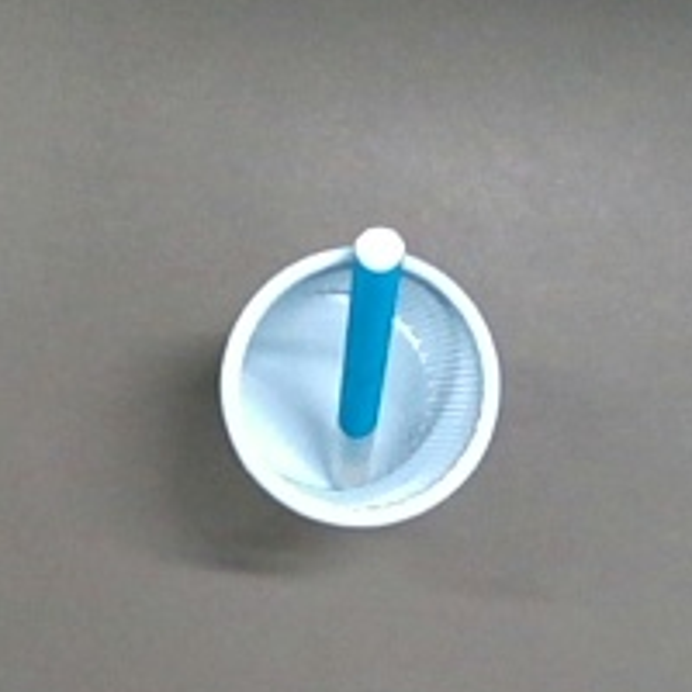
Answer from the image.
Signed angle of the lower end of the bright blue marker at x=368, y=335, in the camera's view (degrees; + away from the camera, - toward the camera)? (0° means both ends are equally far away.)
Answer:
54
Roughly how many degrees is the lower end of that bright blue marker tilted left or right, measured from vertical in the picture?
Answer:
7 degrees left
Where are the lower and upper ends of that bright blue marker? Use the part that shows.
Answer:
x=356, y=438 and x=382, y=229
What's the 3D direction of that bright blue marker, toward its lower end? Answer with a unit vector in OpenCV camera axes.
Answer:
(-0.05, 0.58, 0.81)
